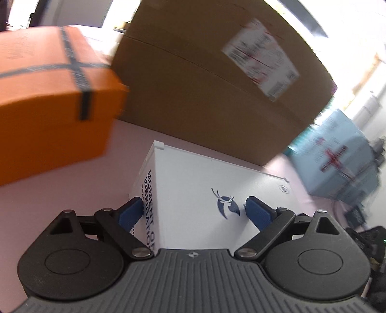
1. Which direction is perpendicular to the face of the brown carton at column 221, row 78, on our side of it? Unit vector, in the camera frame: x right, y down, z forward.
(0.12, 0.72, -0.68)
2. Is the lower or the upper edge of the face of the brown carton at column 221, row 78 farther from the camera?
The lower edge.
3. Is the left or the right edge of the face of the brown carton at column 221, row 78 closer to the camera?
The left edge.
